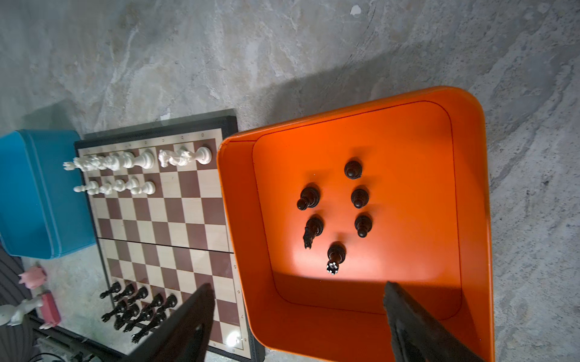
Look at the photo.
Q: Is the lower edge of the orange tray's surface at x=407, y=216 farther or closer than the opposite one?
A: farther
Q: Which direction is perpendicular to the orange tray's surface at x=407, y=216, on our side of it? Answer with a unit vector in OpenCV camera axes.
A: [-0.37, 0.18, -0.91]
